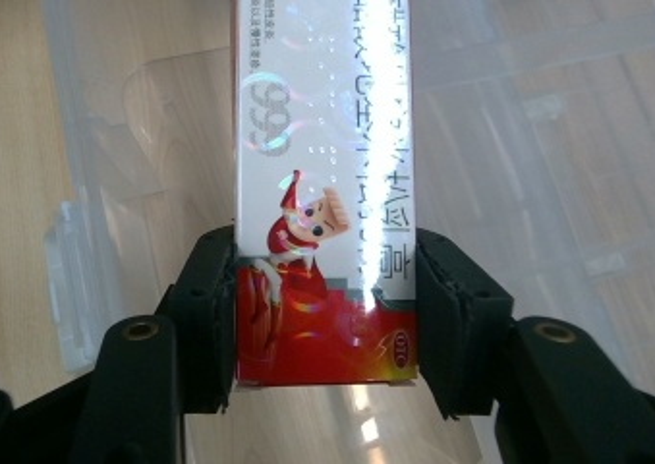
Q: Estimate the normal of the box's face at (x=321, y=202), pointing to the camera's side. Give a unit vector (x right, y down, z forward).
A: [0.11, -0.07, -0.99]
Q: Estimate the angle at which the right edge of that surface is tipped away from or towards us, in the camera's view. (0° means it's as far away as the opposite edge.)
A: away by 5°
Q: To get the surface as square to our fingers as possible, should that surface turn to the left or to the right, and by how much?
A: 0°
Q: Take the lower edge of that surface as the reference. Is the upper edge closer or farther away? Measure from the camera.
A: farther away
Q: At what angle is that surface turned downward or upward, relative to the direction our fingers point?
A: up by 21°
